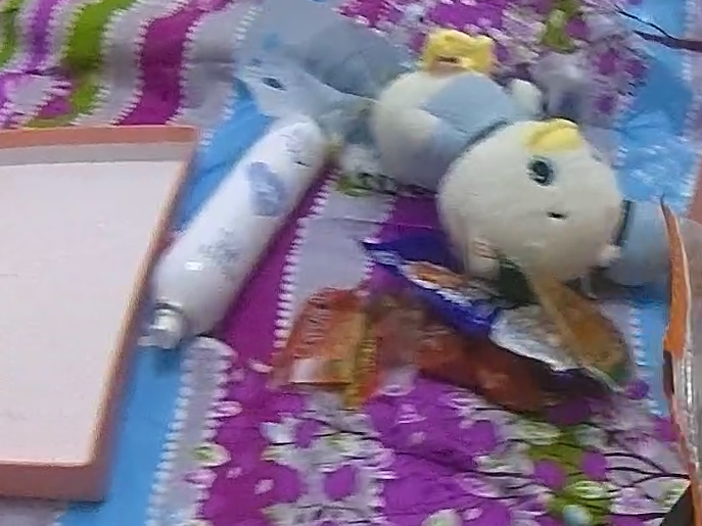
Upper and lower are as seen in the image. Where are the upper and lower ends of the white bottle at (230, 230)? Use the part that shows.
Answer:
(316, 121) and (154, 346)
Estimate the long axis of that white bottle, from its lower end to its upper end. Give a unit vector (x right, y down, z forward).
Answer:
x=0.37, y=-0.63, z=0.68
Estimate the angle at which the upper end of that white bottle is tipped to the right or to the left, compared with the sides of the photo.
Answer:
Right by 36 deg
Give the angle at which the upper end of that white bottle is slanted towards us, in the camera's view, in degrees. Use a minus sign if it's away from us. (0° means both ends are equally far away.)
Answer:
-41
